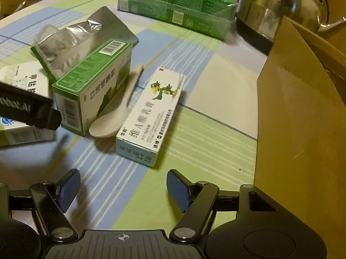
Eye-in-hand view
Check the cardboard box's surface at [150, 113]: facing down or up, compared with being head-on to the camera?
Up
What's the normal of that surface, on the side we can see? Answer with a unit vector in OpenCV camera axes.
x=0.24, y=-0.63, z=-0.74
